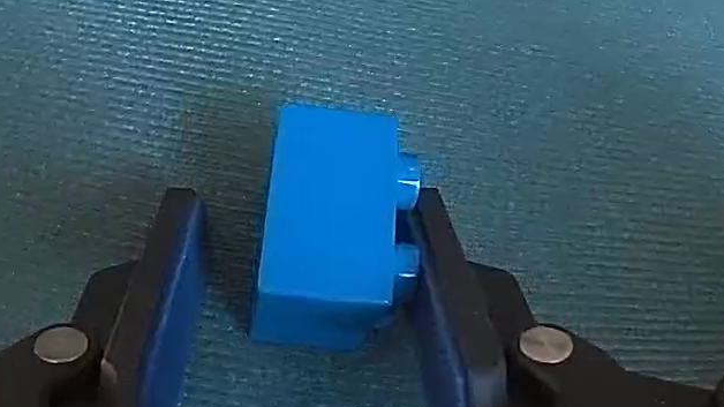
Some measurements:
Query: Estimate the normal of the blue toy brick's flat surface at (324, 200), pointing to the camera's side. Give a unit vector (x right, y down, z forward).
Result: x=0.15, y=-0.42, z=-0.89
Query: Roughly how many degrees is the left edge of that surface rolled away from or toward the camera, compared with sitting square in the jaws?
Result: 3° toward the camera
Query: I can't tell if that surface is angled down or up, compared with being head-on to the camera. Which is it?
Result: up
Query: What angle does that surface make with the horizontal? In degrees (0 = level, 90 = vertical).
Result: 4°
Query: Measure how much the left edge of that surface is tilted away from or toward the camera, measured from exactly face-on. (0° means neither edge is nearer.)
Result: 7° toward the camera
